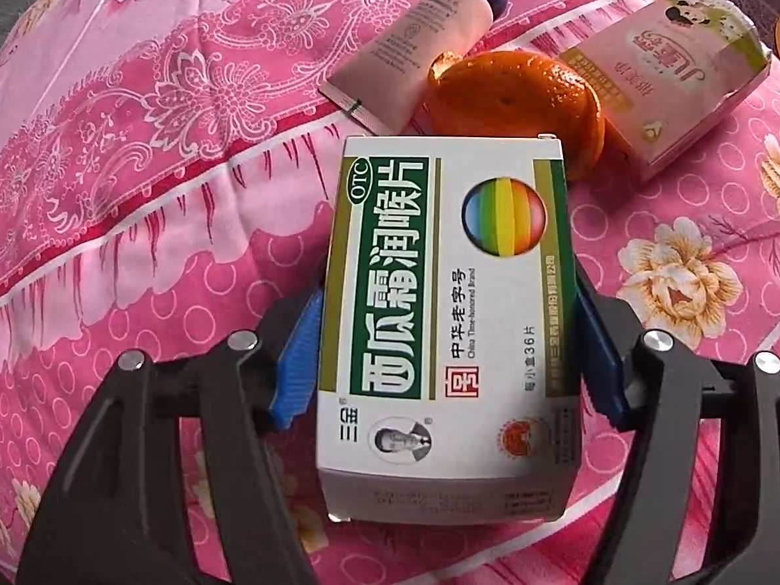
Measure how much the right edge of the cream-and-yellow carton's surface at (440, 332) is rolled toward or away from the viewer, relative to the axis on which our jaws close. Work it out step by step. Normal (right, down, forward): (-0.14, -0.21, -0.97)
Line between the fingertips: (0.99, 0.03, -0.14)
Result: Toward by 1 deg
